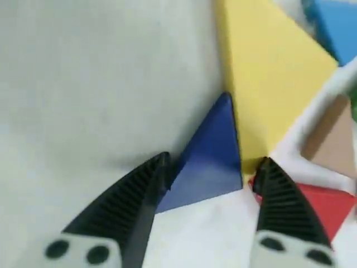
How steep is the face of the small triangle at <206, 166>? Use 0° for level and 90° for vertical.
7°.
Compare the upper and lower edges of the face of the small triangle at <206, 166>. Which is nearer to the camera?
Upper.
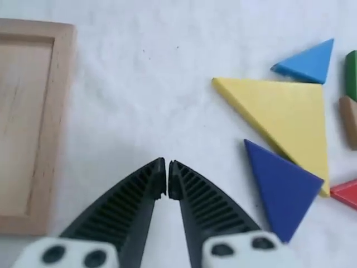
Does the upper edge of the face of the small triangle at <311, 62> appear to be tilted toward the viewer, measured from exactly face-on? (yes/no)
No.
